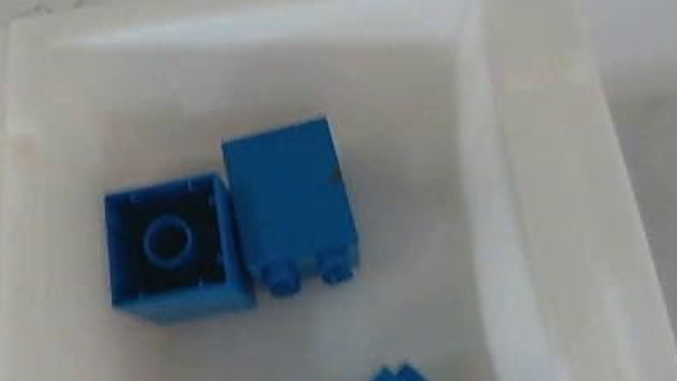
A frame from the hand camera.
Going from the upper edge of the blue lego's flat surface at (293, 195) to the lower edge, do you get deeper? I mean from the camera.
No.

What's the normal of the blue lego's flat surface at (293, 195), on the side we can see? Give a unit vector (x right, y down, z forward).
x=-0.06, y=-0.31, z=-0.95

